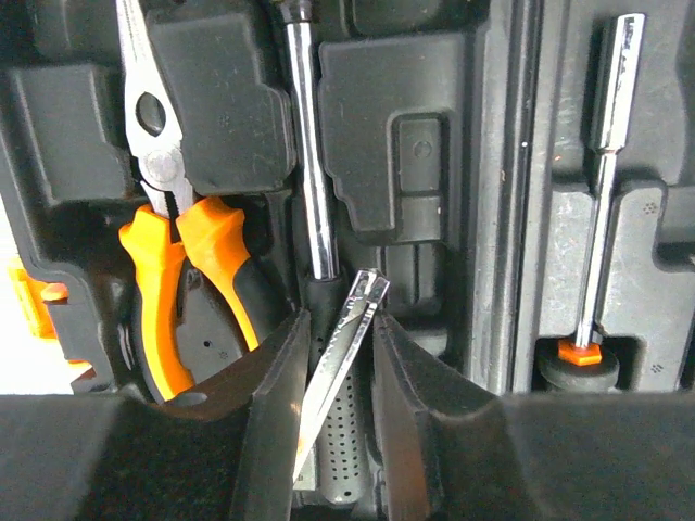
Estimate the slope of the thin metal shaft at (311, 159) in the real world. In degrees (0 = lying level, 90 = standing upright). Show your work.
Ends: lower (325, 280); upper (295, 22)
Axis, upper to lower (right, down, forward): [0.08, 0.90, 0.42]
Up: [-0.07, 0.38, -0.92]
Result: 3°.
